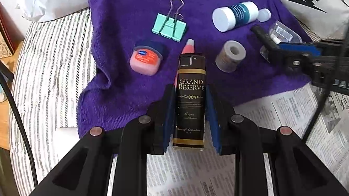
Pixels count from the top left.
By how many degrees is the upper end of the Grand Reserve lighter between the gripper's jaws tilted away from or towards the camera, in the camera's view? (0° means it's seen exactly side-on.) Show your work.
Ends: upper (192, 53); lower (188, 149)
Axis, lower to upper (right, down, forward): x=0.07, y=-0.98, z=0.19
Result: Away by 11 degrees

